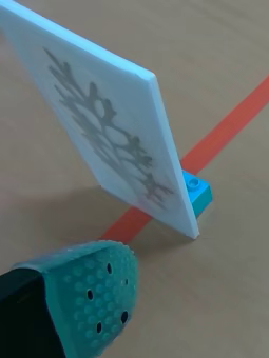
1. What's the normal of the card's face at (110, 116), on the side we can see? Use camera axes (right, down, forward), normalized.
(-0.65, 0.69, -0.33)
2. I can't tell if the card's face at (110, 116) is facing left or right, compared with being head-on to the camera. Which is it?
left
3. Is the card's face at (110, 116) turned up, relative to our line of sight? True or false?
false
